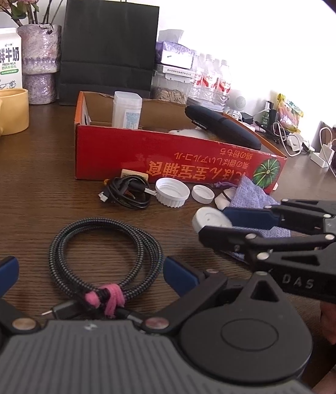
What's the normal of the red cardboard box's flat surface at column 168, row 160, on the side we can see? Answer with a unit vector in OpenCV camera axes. [0.27, 0.63, -0.73]
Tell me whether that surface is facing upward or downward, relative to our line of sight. downward
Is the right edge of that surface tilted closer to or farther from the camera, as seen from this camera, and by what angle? farther from the camera by 19°
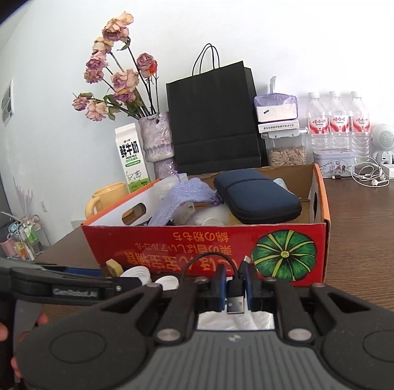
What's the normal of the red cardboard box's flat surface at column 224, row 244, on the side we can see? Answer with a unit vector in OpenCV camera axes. [-0.42, 0.38, -0.82]
